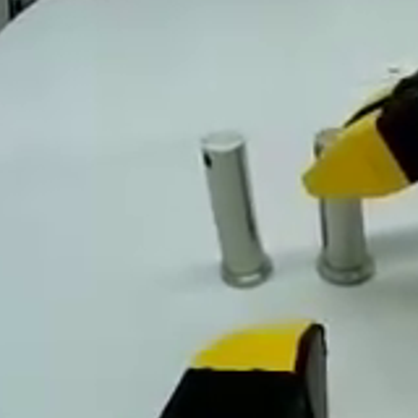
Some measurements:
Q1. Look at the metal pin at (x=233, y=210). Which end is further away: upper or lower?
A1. the lower end

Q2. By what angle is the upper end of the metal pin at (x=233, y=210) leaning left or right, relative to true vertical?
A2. 1 deg right

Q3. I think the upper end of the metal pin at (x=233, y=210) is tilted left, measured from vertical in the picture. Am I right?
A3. yes

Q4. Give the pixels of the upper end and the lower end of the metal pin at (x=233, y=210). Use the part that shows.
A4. (x=222, y=132) and (x=249, y=286)

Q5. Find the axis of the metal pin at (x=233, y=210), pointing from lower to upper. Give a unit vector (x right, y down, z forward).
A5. (-0.16, -0.85, -0.50)

